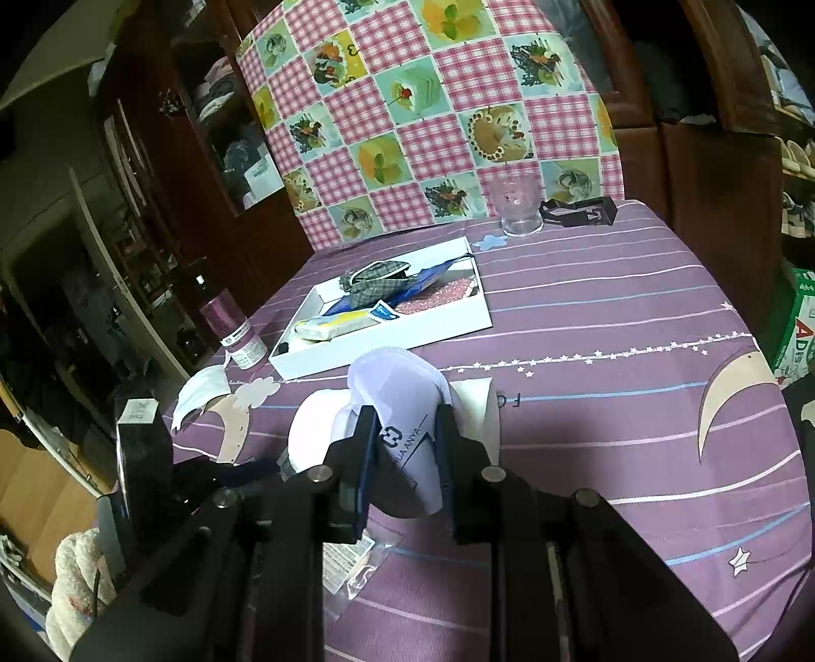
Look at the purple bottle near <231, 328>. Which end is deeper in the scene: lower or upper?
the lower end
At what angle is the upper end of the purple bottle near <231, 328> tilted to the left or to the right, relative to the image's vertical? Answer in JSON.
{"direction": "left", "degrees": 35}
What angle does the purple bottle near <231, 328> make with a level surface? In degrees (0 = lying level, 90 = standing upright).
87 degrees
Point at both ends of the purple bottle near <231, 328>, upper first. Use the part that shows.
<207, 292> and <257, 363>
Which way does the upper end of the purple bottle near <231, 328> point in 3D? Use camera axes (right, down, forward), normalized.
x=-0.39, y=-0.78, z=-0.48
